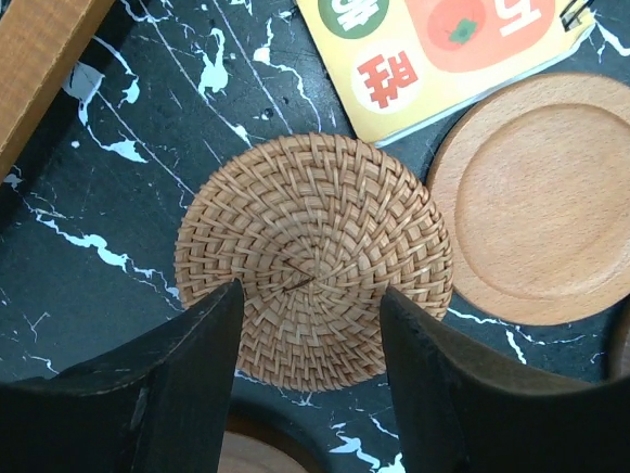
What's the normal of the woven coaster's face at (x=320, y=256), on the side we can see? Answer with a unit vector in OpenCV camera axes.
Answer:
x=-0.03, y=0.27, z=-0.96
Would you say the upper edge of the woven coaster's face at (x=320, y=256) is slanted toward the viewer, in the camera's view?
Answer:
yes
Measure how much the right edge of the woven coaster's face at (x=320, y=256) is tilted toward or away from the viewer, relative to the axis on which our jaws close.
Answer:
1 degree toward
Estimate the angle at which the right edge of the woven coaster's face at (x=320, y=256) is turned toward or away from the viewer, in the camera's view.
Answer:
1 degree toward
